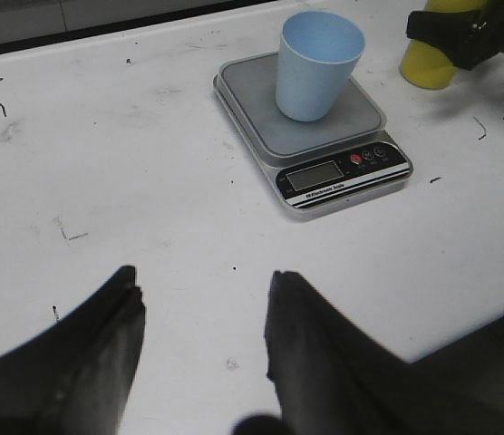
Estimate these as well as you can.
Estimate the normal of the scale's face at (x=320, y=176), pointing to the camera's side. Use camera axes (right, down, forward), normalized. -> (0.20, -0.45, -0.87)
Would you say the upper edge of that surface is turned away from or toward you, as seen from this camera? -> Away
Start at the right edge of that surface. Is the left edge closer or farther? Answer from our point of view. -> Closer
